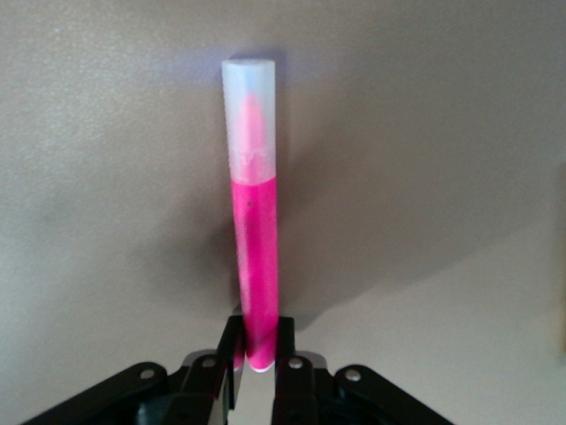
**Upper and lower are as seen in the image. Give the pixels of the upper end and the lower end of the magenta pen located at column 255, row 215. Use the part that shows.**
column 246, row 59 and column 264, row 371

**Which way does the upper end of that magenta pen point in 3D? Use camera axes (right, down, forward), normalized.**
x=-0.01, y=-0.89, z=-0.46

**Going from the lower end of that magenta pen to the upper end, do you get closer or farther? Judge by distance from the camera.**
Closer

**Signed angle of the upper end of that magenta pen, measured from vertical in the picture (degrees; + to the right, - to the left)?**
-3

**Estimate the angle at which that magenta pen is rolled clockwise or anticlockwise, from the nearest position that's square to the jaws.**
0 deg

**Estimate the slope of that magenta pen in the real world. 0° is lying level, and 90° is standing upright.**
3 deg

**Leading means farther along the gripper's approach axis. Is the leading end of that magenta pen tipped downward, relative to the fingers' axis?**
Yes

